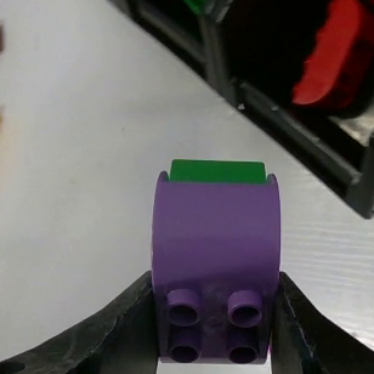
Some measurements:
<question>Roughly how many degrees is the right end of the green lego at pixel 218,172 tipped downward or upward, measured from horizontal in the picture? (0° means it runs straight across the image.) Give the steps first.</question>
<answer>Ends: right 266,172; left 169,172
Result: 0 degrees</answer>
